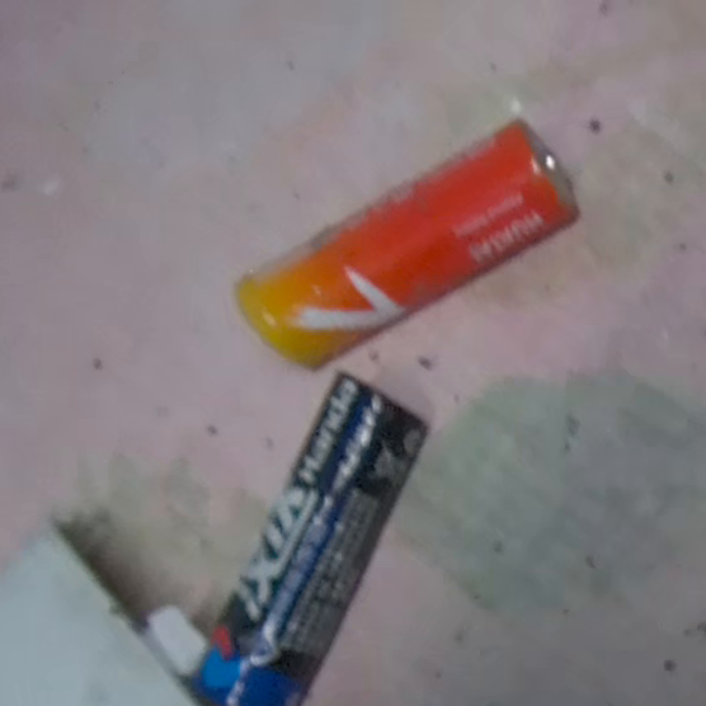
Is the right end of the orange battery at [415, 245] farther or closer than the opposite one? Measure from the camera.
Closer.
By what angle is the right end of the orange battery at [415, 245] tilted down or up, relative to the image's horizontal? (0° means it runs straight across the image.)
32° up.
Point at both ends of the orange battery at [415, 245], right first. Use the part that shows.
[556, 158] and [264, 339]
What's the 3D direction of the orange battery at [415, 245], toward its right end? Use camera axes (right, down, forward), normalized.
x=0.73, y=-0.55, z=-0.41
